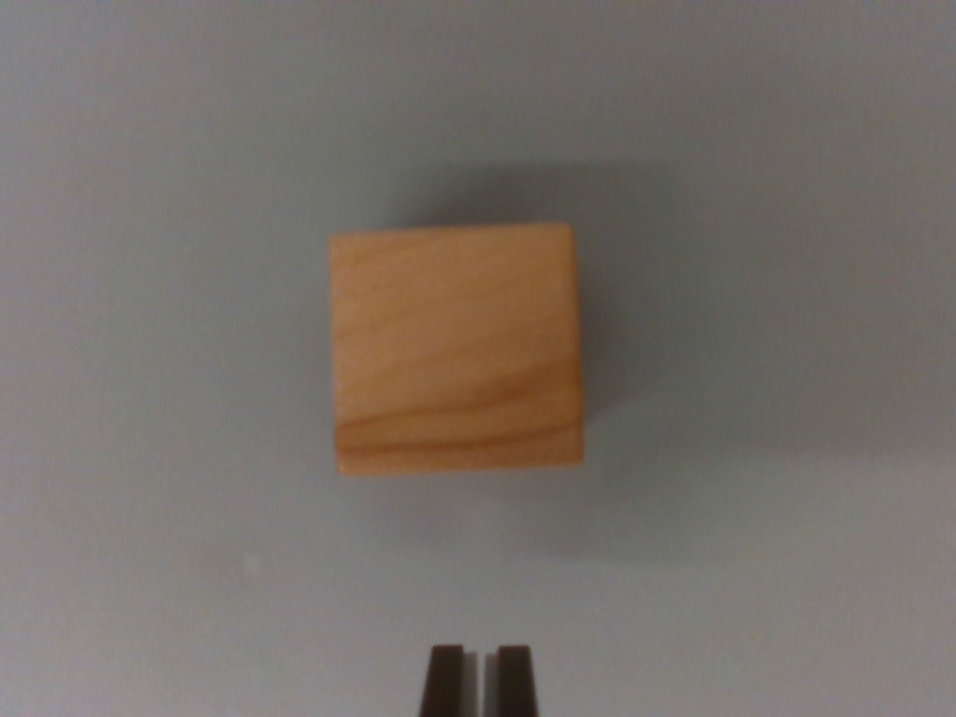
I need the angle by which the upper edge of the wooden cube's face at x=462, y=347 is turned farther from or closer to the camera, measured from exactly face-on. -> 0 degrees
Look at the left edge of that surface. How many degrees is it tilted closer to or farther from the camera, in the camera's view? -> 1 degree farther
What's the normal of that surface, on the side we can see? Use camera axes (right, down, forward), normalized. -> [-0.01, 0.01, -1.00]
